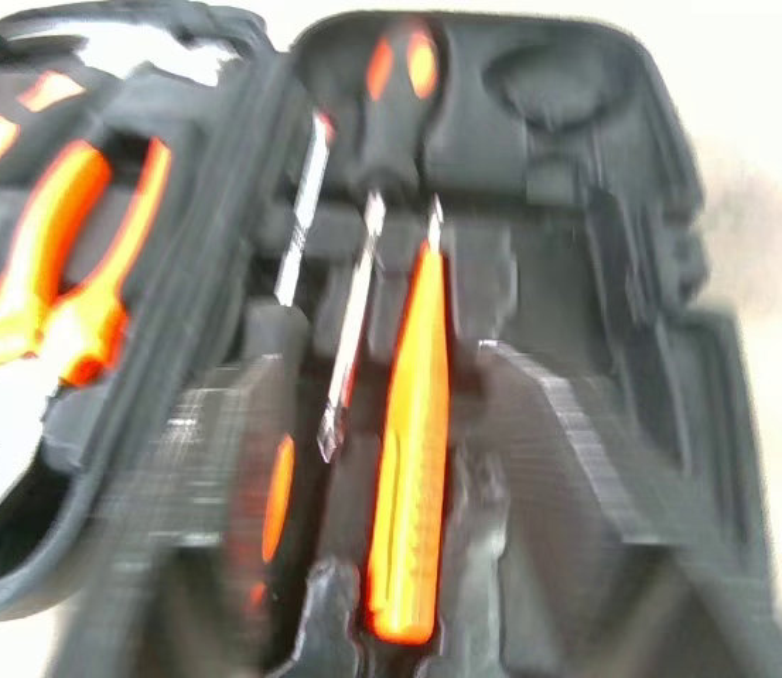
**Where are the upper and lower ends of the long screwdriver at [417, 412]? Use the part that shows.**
[434, 198] and [398, 643]

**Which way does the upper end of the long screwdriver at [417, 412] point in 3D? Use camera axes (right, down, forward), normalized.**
x=0.09, y=-0.85, z=0.53

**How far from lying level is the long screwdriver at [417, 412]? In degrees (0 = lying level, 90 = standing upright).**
1 deg

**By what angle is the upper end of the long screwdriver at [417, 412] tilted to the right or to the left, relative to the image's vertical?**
5 deg to the right

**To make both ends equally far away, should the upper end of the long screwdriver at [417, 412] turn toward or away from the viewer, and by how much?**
turn it 29 deg toward the viewer

